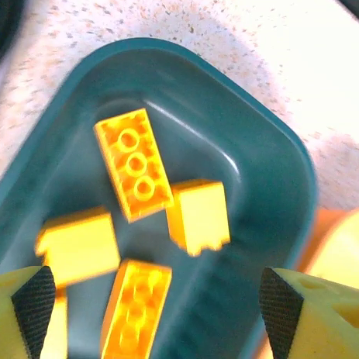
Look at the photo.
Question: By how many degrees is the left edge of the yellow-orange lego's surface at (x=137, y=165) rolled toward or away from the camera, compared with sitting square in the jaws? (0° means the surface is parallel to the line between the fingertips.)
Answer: 12° toward

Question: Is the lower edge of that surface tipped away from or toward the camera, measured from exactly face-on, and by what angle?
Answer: 2° away

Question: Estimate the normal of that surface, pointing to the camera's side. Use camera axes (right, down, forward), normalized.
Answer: (0.27, 0.08, -0.96)

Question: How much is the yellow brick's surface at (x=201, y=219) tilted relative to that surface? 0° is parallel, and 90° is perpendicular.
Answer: 7°

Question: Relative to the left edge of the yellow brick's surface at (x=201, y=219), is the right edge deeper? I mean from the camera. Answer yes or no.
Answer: Yes

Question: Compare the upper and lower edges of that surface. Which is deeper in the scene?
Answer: Lower

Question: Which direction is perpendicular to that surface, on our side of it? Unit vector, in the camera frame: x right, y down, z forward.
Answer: (0.37, 0.08, -0.92)

